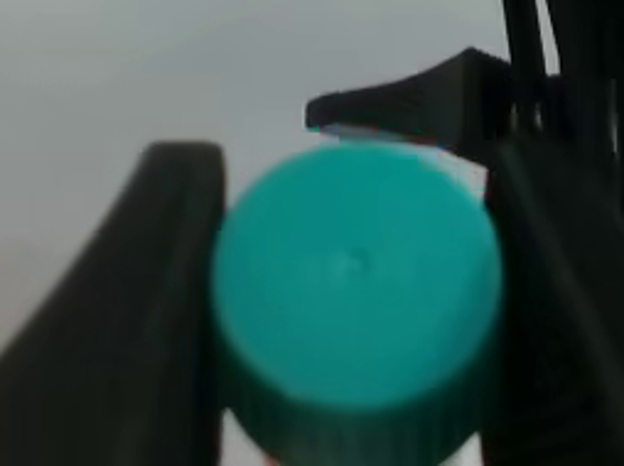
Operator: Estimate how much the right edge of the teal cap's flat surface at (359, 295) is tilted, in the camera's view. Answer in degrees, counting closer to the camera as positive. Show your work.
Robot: Normal (right, down, forward): x=0.01, y=-0.57, z=-0.82
Result: -2
